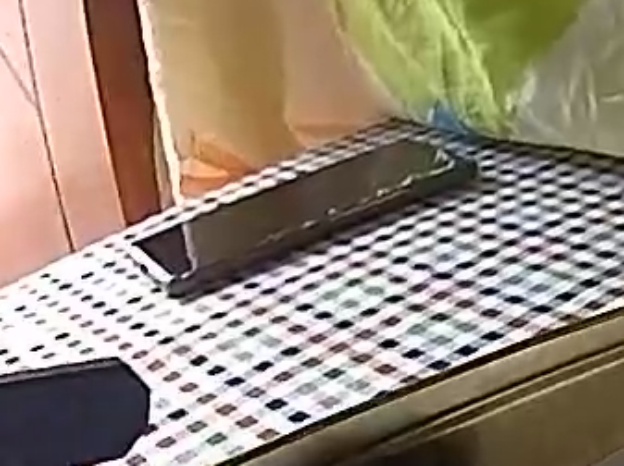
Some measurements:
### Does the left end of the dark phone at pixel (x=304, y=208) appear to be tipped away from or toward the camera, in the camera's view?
toward

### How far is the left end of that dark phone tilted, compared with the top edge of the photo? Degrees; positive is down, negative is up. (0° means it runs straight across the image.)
21

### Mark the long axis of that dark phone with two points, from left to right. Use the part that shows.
(x=143, y=272) and (x=469, y=150)

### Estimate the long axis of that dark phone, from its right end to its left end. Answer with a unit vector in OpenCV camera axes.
[-0.90, 0.32, -0.31]

